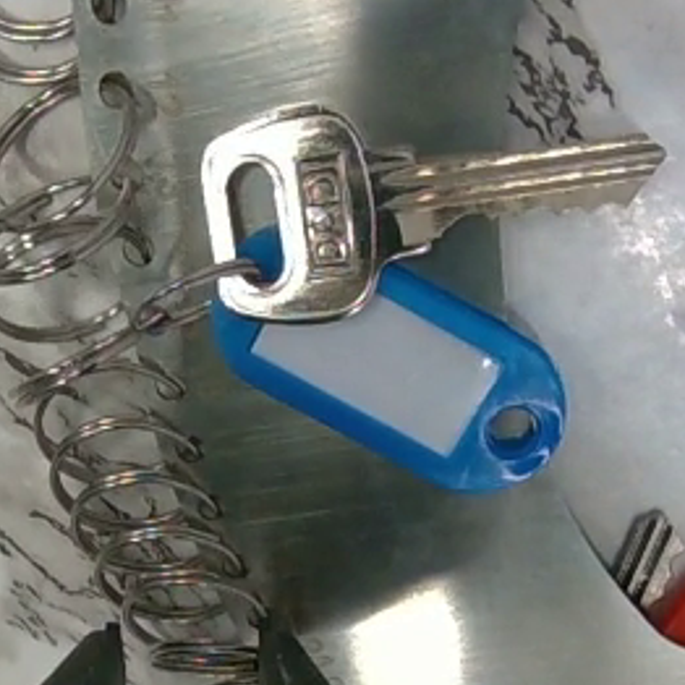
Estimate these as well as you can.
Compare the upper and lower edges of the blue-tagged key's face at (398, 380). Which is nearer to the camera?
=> upper
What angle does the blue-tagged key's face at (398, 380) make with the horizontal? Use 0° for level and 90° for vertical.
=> 3°
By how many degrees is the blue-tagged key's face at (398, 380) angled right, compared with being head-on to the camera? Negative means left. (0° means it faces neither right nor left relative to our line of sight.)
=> 0
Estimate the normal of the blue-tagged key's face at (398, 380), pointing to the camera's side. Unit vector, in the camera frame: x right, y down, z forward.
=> (-0.06, 0.26, -0.96)
